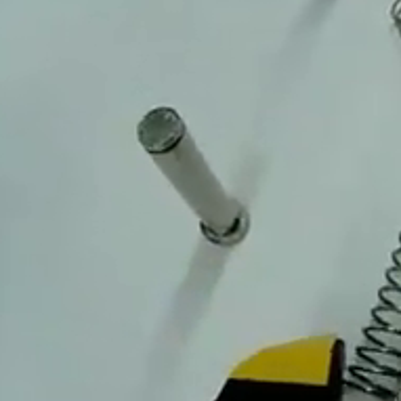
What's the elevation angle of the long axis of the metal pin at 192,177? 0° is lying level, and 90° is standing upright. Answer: 90 degrees
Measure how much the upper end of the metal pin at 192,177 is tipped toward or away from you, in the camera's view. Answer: toward by 57 degrees
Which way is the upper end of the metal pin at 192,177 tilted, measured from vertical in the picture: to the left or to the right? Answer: left
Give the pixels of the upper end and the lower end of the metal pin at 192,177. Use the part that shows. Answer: 149,112 and 239,241
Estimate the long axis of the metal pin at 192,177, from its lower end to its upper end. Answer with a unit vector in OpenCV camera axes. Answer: x=-0.33, y=-0.43, z=-0.84
